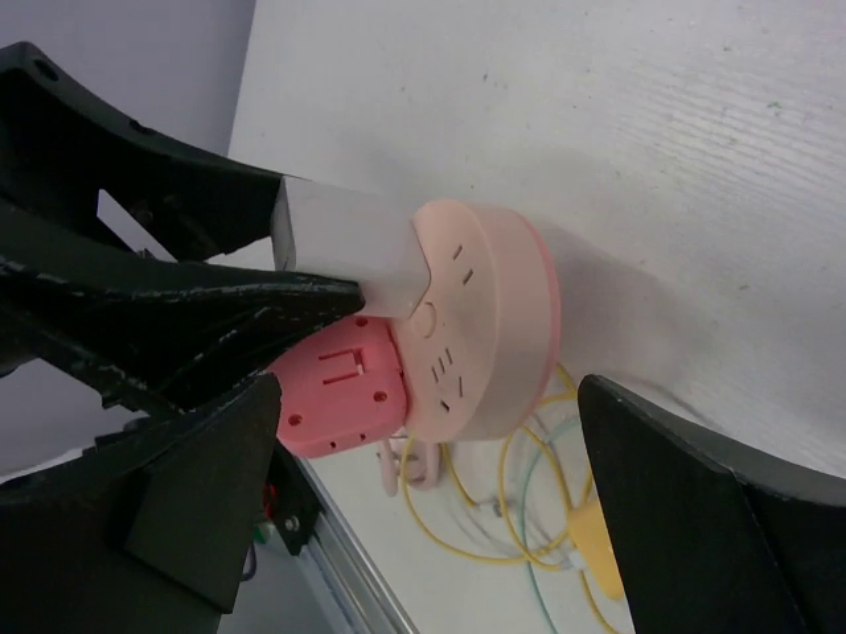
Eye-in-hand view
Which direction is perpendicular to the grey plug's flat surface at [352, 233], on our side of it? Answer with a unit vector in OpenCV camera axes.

(0.39, -0.63, -0.67)

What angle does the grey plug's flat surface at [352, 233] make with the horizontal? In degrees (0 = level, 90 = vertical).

82°.

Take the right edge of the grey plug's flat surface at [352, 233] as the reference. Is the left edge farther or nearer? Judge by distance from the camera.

Nearer.

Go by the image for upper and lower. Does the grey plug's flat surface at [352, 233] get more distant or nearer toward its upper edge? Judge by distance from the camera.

More distant.

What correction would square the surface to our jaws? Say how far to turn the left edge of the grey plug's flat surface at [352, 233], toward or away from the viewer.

Turn it away from the viewer by 24°.

